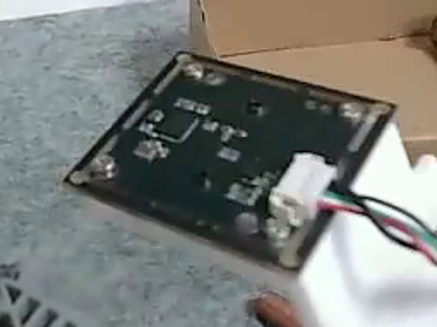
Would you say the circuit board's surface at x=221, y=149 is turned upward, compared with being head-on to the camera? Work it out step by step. Normal (right, down, forward): (-0.07, -0.71, -0.70)
Result: Yes.
